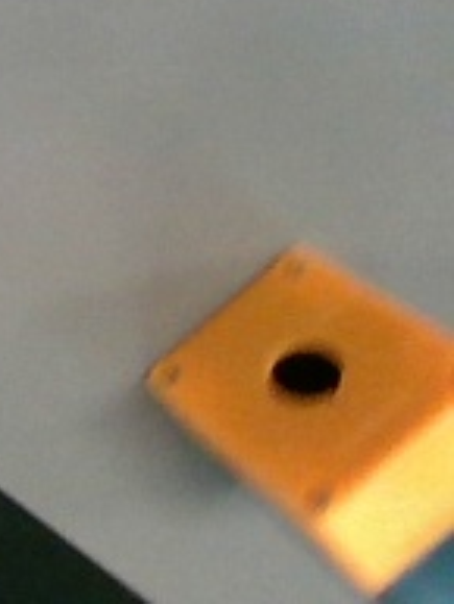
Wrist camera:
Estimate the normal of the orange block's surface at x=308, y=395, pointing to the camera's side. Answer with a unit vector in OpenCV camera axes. x=-0.41, y=-0.56, z=-0.72
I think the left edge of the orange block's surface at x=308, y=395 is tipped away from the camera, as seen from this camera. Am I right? Yes
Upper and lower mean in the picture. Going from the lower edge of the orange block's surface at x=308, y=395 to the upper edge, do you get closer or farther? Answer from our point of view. Farther
